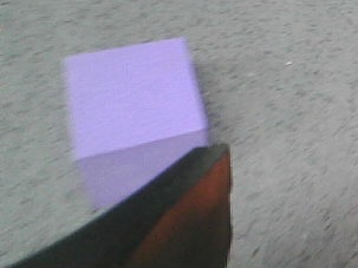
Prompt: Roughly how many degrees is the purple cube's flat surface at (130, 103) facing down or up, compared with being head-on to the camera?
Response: up by 32°

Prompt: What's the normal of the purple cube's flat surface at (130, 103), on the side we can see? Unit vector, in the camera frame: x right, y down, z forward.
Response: (-0.09, -0.48, -0.87)

